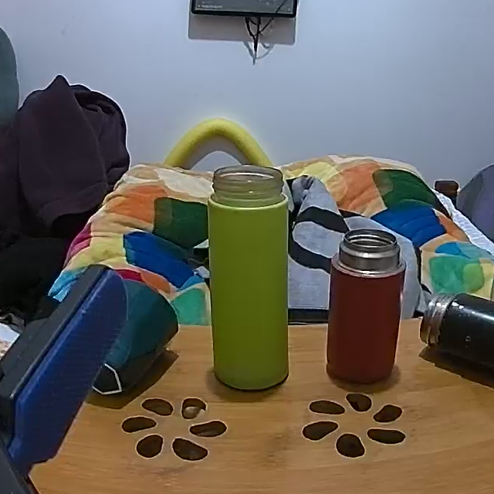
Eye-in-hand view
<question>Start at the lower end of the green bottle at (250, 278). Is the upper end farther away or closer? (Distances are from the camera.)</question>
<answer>closer</answer>
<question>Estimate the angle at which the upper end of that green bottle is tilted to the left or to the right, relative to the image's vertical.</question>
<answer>1 deg left</answer>
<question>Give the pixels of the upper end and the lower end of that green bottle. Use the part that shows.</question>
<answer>(250, 165) and (254, 390)</answer>
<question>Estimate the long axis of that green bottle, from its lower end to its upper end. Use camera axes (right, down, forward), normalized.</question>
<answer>[0.00, -0.94, -0.34]</answer>
